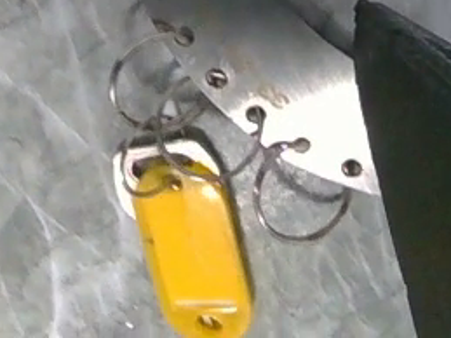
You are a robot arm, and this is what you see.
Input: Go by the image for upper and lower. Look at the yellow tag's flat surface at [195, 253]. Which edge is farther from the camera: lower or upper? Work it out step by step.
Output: Normal (right, down, forward): [-0.13, 0.55, -0.83]
Result: lower
